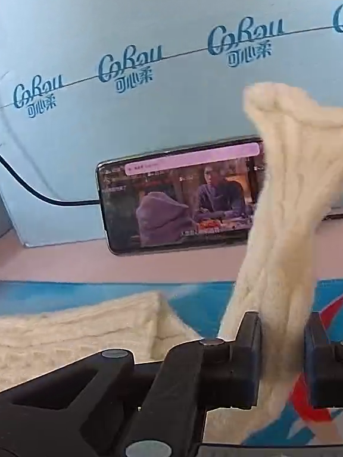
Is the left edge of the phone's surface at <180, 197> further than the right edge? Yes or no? Yes
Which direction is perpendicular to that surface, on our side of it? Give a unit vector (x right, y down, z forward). (-0.38, 0.19, -0.90)
